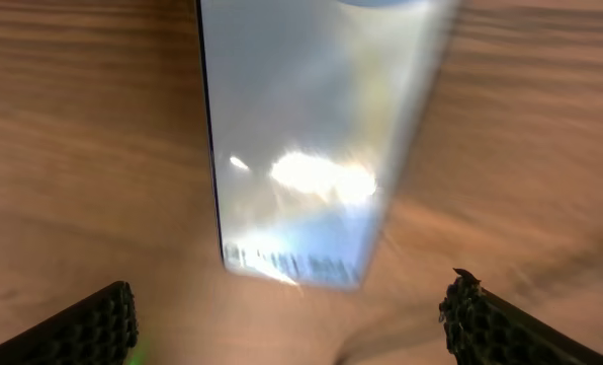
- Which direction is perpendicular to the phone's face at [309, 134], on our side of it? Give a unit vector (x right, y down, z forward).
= [-0.08, 0.61, -0.79]
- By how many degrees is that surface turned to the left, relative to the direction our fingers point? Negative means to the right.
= 8
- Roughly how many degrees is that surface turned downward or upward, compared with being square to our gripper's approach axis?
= Down by 12 degrees
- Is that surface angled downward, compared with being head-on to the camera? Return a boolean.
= True
